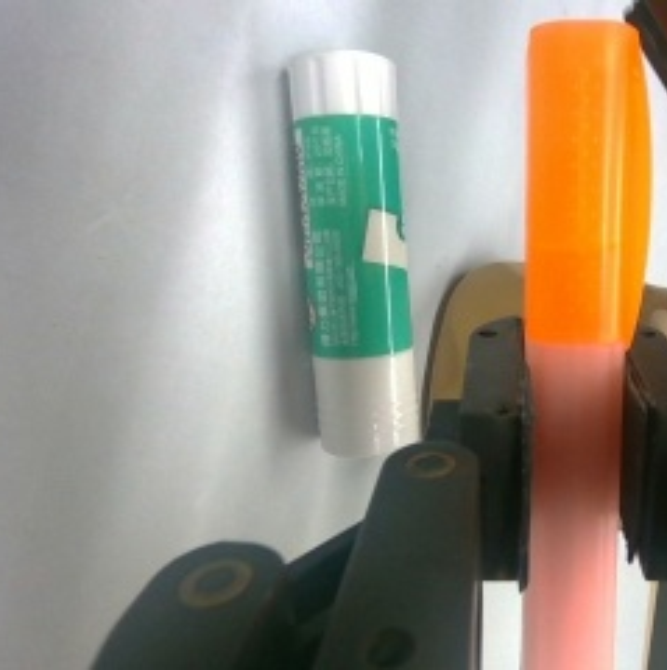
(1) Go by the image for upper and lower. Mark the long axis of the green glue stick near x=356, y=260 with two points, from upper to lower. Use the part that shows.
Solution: x=343, y=50 and x=369, y=454
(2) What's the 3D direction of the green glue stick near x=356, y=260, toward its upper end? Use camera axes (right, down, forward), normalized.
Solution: (-0.07, -0.99, -0.14)
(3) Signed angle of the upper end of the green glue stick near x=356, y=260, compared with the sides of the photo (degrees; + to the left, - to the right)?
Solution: 4
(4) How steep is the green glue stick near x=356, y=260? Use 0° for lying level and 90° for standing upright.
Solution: 1°
